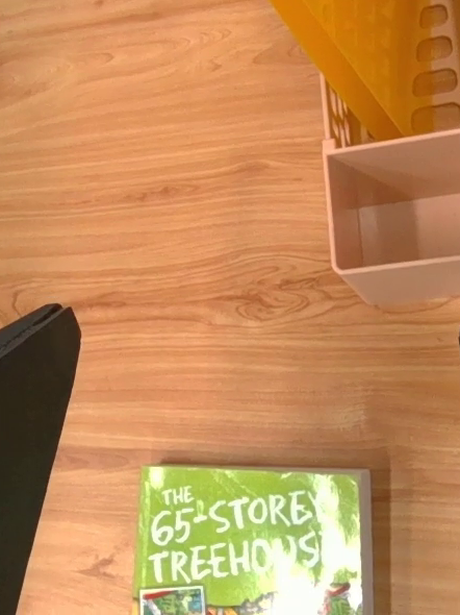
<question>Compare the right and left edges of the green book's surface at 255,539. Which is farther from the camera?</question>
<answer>Left.</answer>
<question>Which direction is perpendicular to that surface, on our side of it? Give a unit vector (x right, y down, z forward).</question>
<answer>(-0.39, -0.14, -0.91)</answer>
